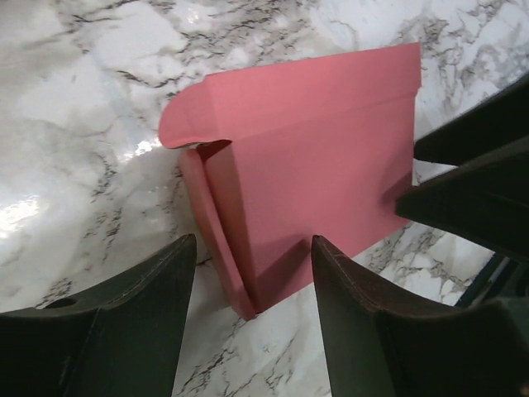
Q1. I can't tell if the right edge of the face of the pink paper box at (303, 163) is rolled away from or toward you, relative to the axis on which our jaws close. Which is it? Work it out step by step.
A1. Normal (right, down, forward): x=0.56, y=0.23, z=-0.79
Line between the fingertips: x=1.00, y=0.00, z=-0.01
Result: Away.

